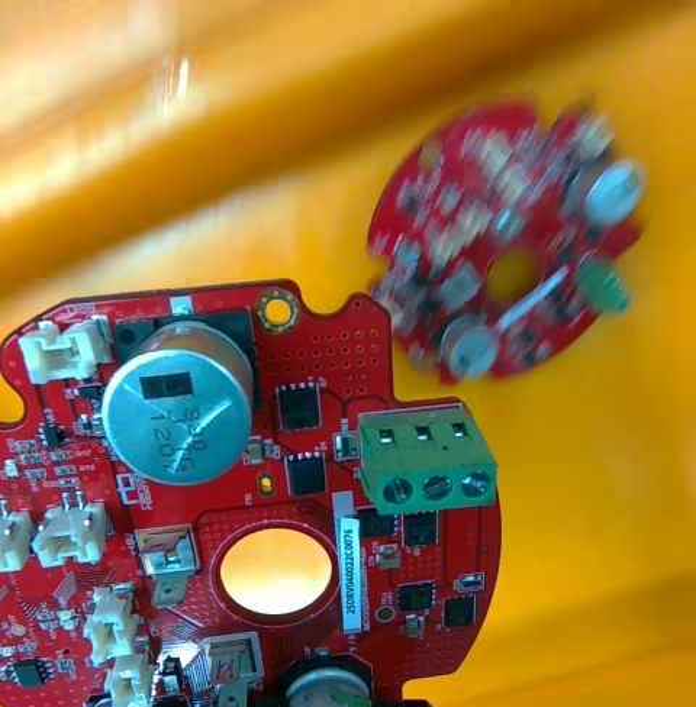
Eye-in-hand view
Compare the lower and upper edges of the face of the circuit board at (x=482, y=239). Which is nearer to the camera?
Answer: upper
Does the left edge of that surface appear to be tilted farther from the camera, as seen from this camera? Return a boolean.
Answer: false
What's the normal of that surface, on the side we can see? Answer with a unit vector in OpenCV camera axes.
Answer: x=0.11, y=0.39, z=-0.91
